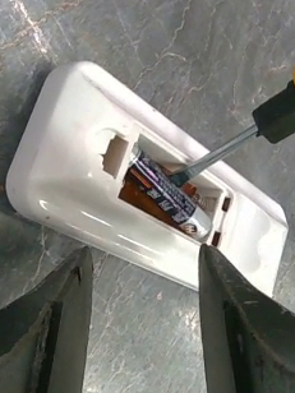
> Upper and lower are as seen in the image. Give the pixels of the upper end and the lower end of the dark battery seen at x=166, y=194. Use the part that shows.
x=126, y=155 and x=206, y=234
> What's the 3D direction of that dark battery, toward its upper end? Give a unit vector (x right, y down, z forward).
[-0.64, -0.62, -0.45]
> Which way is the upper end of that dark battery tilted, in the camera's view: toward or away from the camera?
Toward the camera.
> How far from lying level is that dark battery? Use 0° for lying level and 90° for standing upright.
9 degrees.
